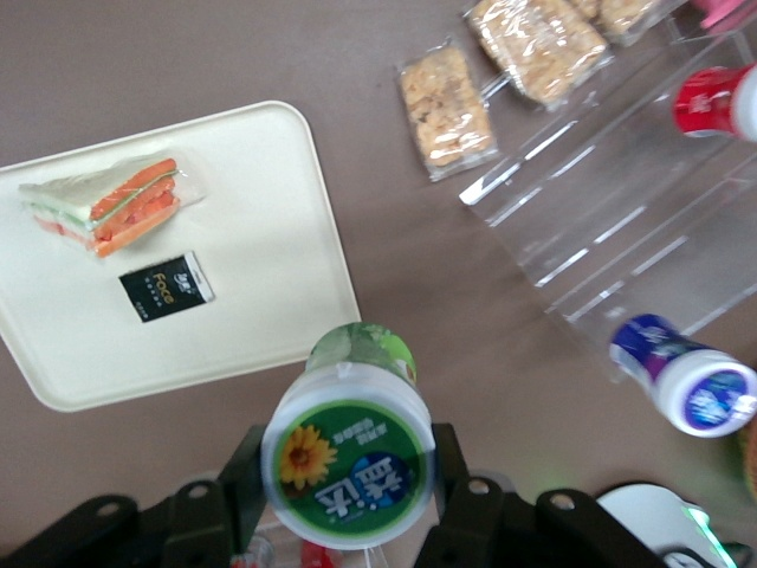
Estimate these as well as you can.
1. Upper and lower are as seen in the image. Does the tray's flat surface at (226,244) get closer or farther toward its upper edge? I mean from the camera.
Closer
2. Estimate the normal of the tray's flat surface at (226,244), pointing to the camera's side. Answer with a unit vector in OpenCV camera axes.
[0.02, 0.32, -0.95]
